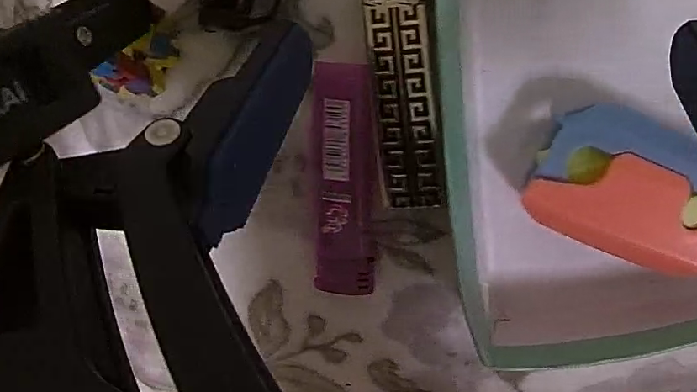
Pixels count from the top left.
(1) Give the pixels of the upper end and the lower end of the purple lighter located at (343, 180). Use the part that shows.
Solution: (343, 63) and (349, 294)
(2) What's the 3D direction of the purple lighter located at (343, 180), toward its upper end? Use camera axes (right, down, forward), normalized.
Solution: x=0.00, y=-0.97, z=-0.25
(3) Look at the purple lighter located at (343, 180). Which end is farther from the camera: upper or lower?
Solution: Lower.
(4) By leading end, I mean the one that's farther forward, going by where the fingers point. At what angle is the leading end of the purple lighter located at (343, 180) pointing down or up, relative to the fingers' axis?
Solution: 55° up.
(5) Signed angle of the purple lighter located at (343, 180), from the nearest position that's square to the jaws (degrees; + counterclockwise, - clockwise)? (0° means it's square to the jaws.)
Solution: 1
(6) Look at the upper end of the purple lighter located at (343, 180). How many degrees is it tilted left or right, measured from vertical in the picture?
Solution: 2° left.
